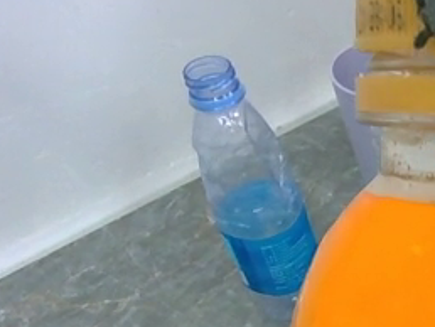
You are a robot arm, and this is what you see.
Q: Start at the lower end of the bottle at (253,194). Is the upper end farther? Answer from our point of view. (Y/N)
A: N
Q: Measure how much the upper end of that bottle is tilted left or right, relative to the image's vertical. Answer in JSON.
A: {"direction": "left", "degrees": 19}
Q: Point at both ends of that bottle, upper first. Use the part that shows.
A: (204,56) and (296,317)
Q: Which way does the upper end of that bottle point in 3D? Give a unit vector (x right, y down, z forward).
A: (-0.27, -0.84, -0.46)
